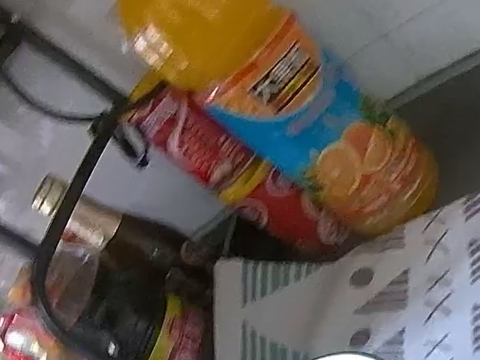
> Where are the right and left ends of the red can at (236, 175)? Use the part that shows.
(334, 253) and (140, 100)
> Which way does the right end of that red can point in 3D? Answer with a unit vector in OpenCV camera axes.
(0.77, 0.61, 0.19)
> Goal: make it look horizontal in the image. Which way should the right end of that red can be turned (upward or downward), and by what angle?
Turn it 38° up.
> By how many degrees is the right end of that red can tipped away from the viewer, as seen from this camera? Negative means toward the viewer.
11
